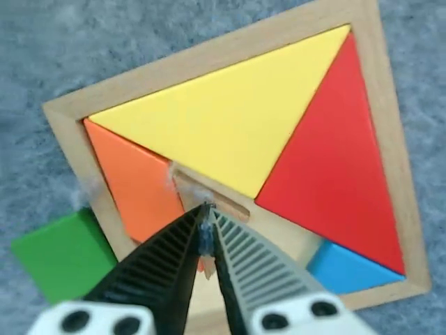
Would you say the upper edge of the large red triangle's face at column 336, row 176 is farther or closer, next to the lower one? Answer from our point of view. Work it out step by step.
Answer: Normal (right, down, forward): x=-0.03, y=0.28, z=-0.96
Result: closer
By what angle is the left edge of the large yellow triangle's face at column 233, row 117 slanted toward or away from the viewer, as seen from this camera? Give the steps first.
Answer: Normal (right, down, forward): x=-0.06, y=0.25, z=-0.97
Result: 1 deg away from the viewer
